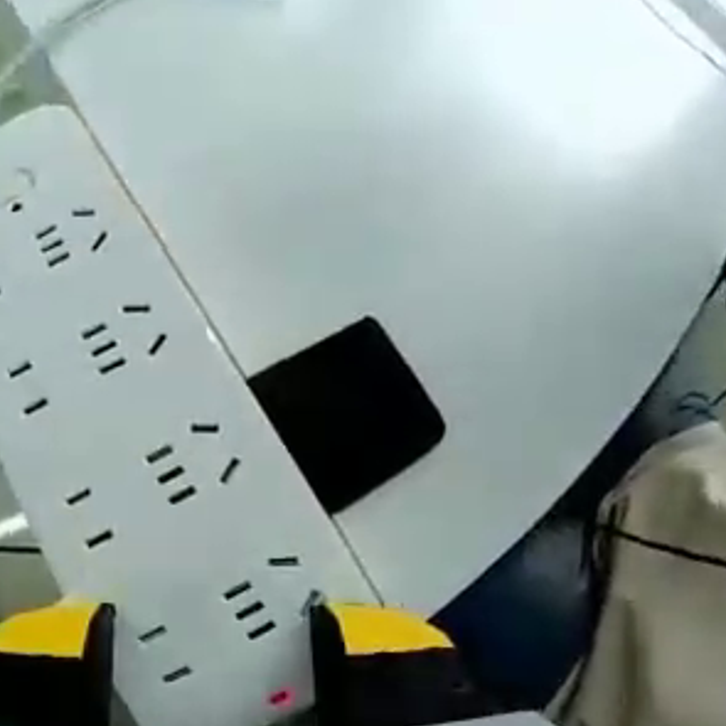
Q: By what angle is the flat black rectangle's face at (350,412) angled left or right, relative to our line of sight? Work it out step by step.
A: Normal (right, down, forward): [0.35, -0.40, -0.85]
Result: 21° right
